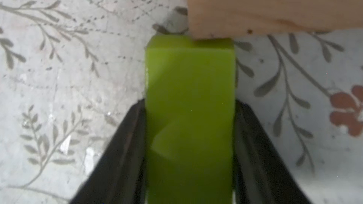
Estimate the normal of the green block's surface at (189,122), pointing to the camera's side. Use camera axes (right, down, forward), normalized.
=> x=-0.09, y=0.47, z=-0.88
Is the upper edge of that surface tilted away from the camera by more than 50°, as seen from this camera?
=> no
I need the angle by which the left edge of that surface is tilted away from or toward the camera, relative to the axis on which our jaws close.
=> away from the camera by 3°
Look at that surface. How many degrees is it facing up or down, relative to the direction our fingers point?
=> up by 24°
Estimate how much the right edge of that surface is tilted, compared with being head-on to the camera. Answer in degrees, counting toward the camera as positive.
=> 4
